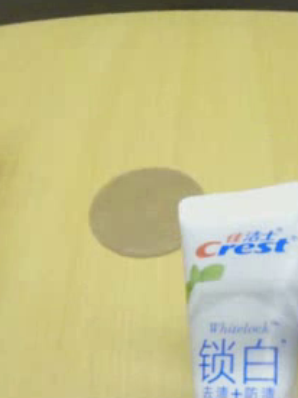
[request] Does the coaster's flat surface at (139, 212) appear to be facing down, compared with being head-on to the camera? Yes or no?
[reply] no
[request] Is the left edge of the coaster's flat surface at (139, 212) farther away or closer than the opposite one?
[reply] farther away
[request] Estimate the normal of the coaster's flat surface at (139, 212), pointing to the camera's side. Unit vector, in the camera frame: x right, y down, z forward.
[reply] [-0.12, -0.66, -0.74]
